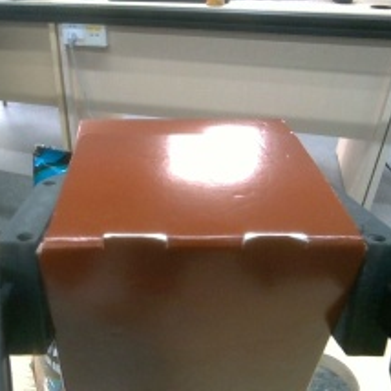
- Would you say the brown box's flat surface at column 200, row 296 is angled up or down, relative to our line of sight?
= down
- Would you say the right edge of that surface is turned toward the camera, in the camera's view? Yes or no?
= no
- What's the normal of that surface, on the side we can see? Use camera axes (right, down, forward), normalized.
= [0.14, 0.57, -0.81]
